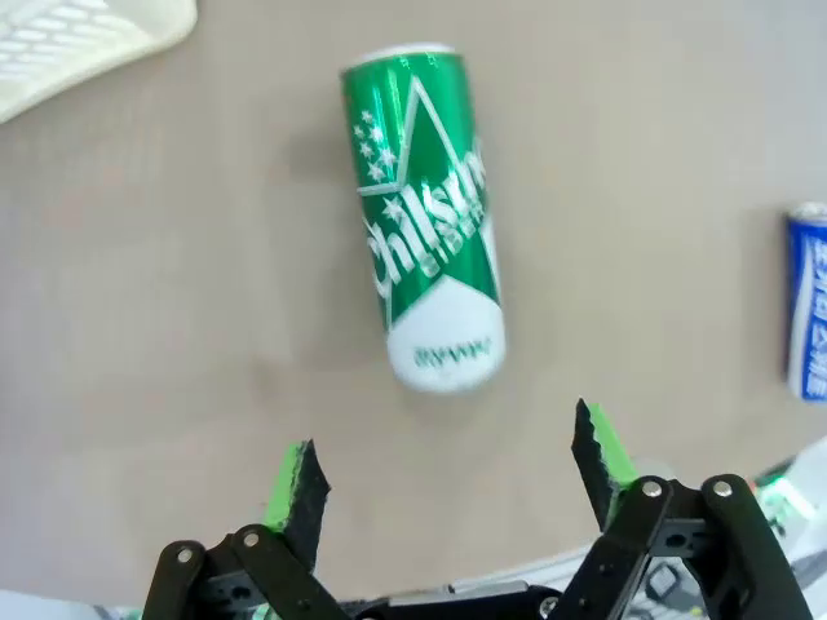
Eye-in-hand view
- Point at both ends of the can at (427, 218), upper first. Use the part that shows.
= (399, 46) and (452, 391)
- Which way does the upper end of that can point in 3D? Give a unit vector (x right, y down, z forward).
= (-0.15, -0.95, -0.28)
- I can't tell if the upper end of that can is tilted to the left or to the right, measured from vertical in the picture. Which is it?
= left
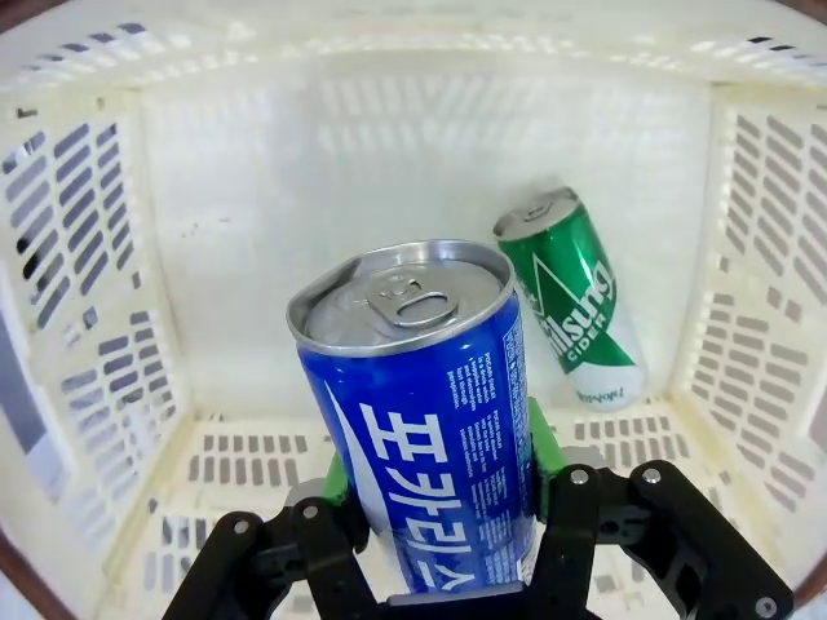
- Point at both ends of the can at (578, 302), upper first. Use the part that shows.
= (533, 199) and (618, 408)
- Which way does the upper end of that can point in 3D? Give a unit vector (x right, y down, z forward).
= (-0.48, -0.81, -0.33)
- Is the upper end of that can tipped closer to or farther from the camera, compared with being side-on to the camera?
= closer
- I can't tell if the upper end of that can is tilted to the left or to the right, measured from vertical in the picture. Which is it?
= left
